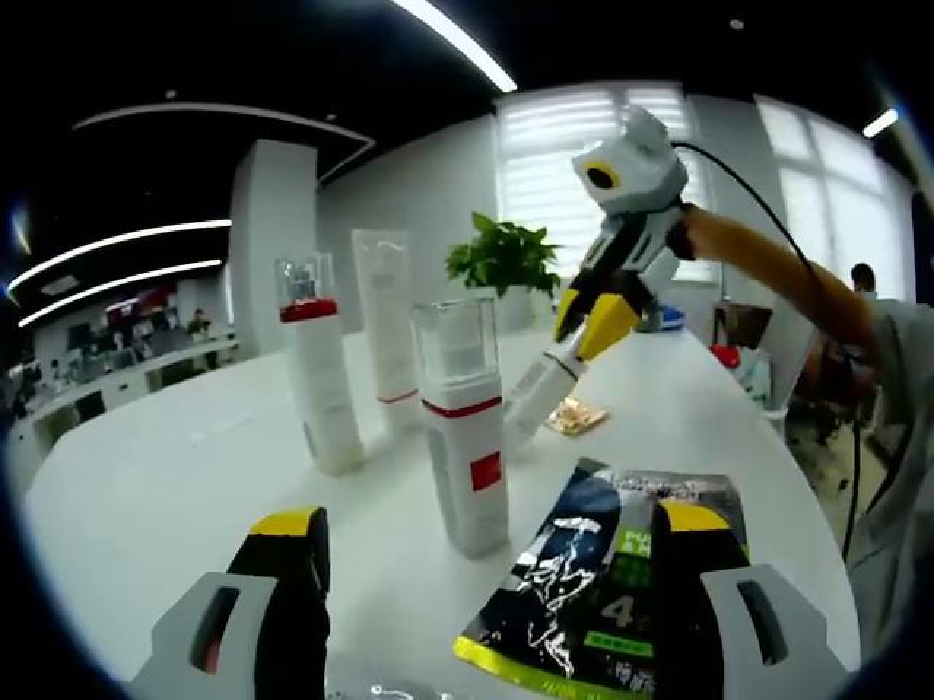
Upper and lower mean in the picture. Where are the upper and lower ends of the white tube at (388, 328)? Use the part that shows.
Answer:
(382, 226) and (402, 430)
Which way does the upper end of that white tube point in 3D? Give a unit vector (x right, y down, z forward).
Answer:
[-0.08, -0.99, -0.13]
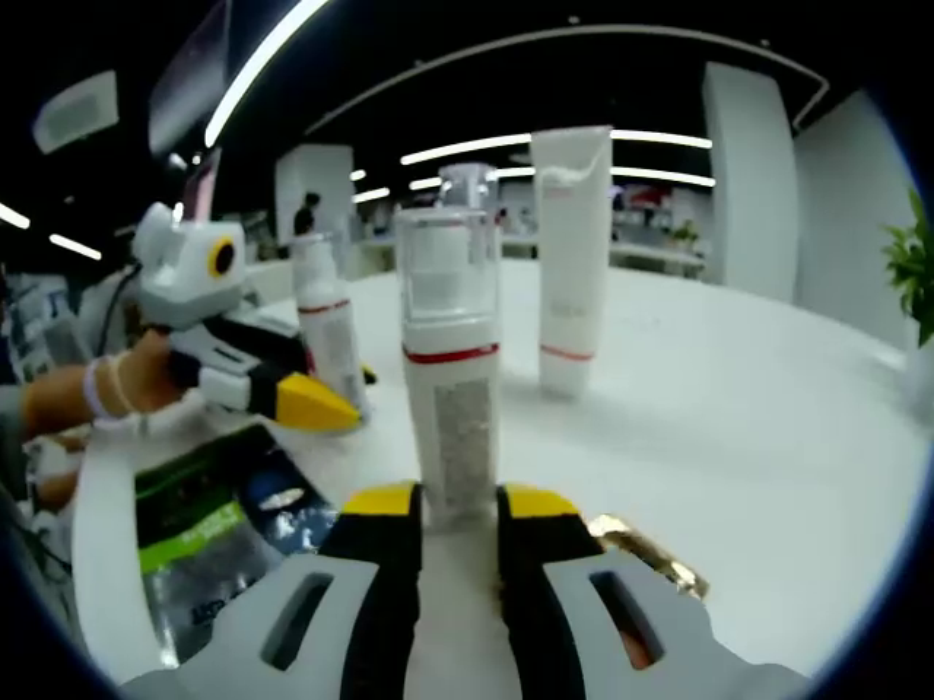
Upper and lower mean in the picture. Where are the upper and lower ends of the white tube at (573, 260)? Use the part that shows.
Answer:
(567, 125) and (564, 396)
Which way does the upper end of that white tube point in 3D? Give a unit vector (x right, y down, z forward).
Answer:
[-0.03, -0.94, -0.33]
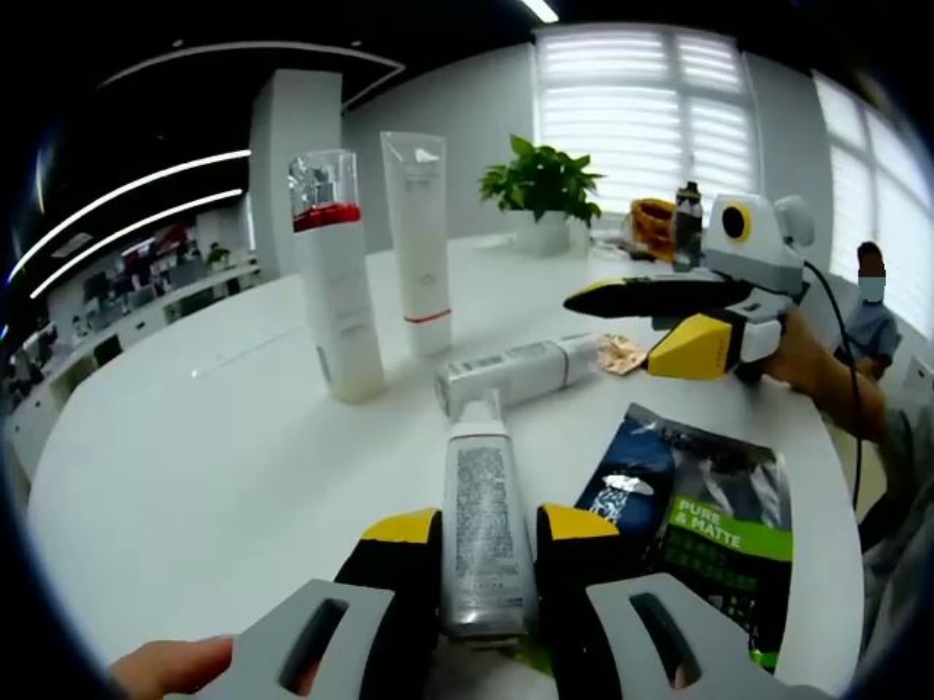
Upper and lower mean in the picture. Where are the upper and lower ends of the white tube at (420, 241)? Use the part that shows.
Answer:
(413, 128) and (432, 356)
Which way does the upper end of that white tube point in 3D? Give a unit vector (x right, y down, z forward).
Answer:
[-0.07, -0.92, -0.39]
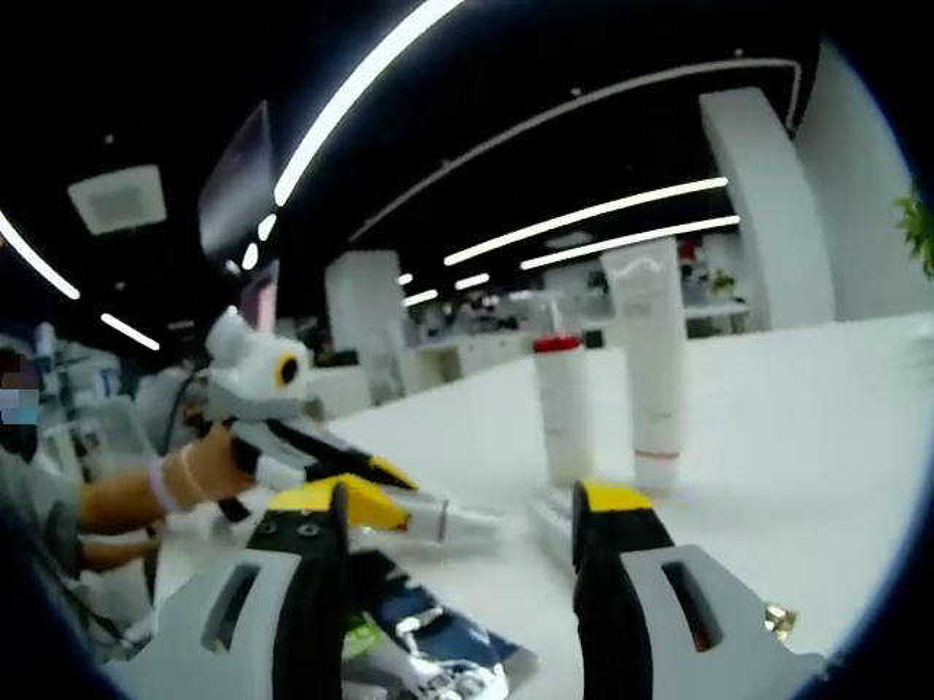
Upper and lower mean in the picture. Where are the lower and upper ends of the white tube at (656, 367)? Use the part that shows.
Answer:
(653, 493) and (638, 243)
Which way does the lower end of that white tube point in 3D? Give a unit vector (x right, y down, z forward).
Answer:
[0.14, 0.99, 0.04]
